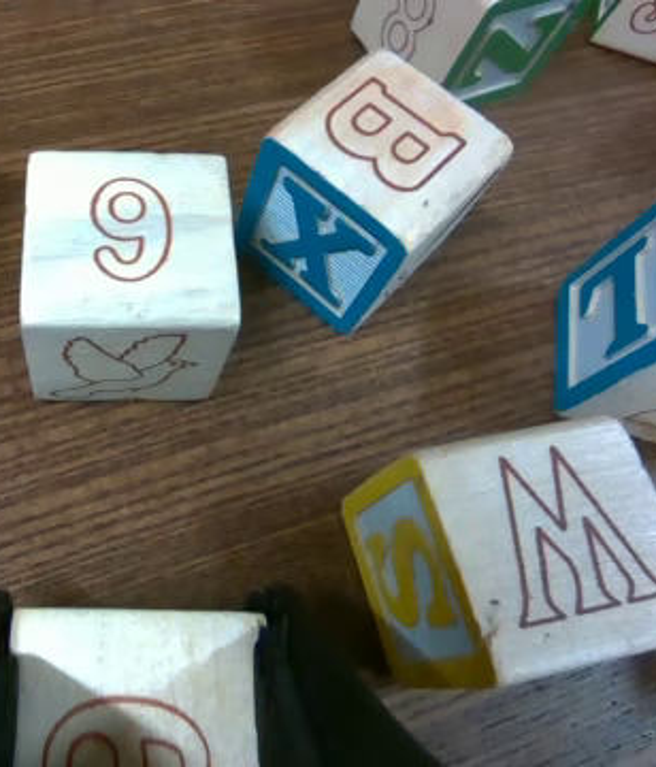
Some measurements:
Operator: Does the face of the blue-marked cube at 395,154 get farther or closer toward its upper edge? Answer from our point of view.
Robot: farther
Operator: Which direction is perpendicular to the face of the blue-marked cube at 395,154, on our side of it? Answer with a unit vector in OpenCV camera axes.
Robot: x=0.31, y=-0.36, z=-0.88
